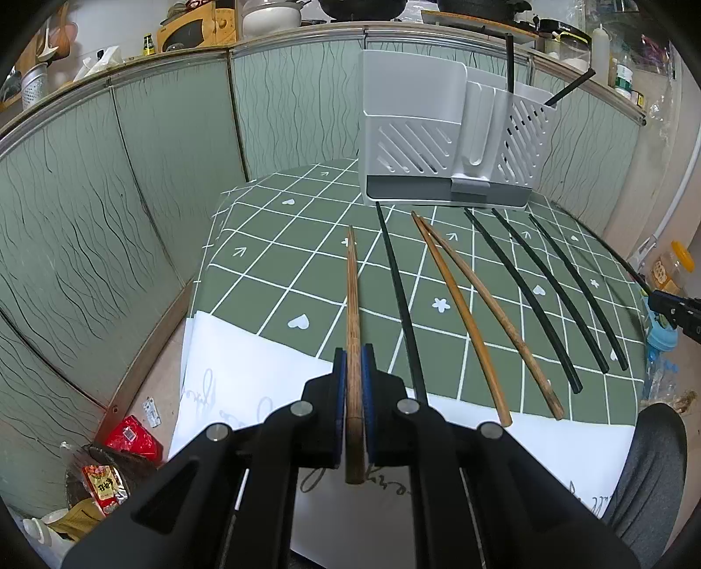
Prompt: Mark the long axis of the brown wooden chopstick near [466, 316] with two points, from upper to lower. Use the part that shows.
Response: [412, 211] and [508, 426]

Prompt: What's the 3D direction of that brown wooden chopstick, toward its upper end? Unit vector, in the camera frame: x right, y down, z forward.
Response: (-0.12, -0.72, 0.68)

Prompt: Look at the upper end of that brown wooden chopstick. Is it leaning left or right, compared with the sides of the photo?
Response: Left.

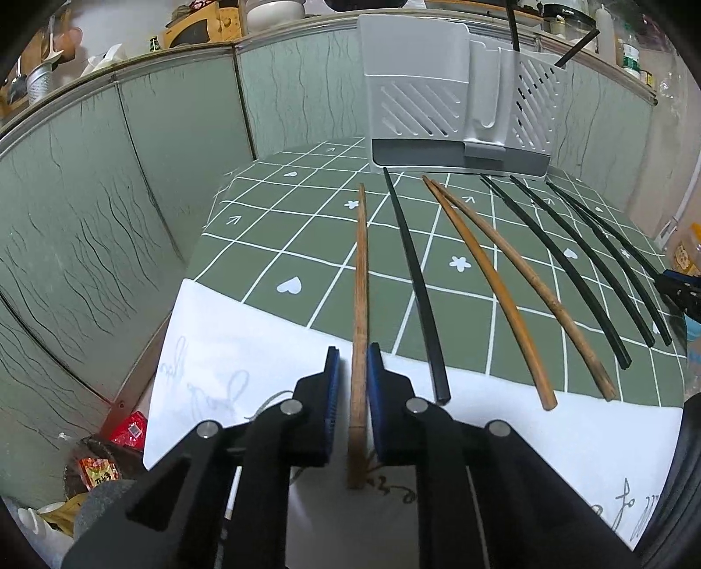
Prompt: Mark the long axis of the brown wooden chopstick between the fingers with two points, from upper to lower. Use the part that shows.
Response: [362, 183] and [355, 488]

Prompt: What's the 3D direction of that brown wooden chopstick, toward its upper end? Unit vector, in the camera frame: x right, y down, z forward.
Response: (0.04, -0.71, 0.70)

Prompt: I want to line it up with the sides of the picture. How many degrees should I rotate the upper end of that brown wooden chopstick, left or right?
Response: Turn it 1 deg left.

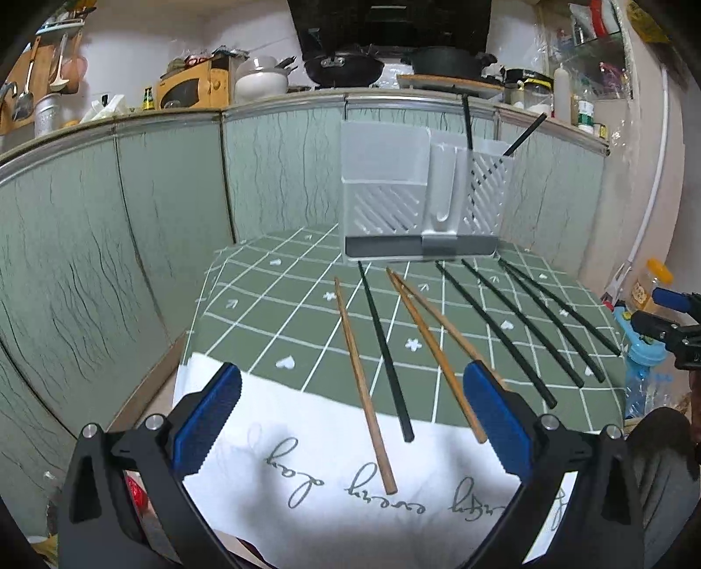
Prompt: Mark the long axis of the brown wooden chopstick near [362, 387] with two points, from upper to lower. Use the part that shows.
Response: [334, 277] and [392, 494]

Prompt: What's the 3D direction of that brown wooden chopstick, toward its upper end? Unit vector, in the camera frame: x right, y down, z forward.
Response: (-0.18, -0.53, 0.83)

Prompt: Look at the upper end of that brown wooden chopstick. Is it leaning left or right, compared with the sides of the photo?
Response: Left.

